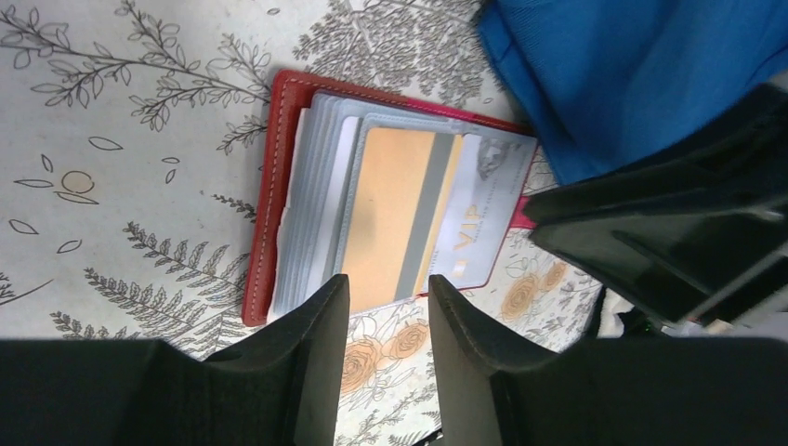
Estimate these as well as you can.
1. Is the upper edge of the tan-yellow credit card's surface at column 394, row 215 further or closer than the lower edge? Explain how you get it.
Normal (right, down, forward): x=0.58, y=0.43, z=-0.69
Result: Closer.
